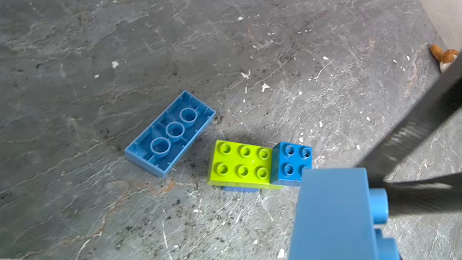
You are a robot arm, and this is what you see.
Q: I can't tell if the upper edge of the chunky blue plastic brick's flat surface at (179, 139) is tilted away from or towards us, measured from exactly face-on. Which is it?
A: Away
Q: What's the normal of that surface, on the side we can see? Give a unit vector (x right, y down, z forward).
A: [0.22, -0.33, -0.92]
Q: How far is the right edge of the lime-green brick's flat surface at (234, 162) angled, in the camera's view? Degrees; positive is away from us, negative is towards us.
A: 11
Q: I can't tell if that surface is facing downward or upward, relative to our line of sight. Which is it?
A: Up
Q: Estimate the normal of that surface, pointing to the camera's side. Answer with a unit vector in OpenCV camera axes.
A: [0.19, -0.31, -0.93]
